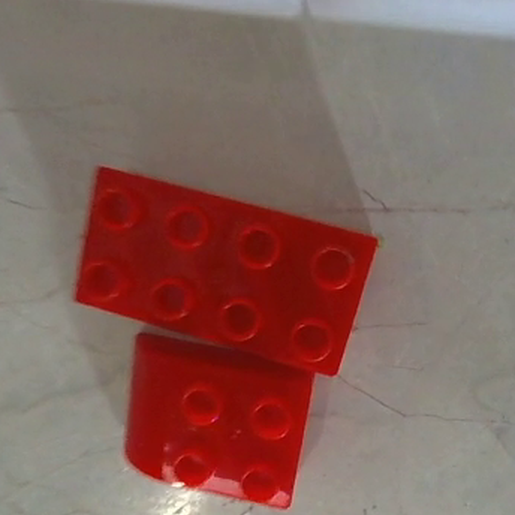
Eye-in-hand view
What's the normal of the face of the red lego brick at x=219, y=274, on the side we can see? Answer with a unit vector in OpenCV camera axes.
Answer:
(-0.17, 0.07, -0.98)
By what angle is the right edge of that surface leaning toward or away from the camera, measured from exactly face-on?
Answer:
Toward by 13 degrees
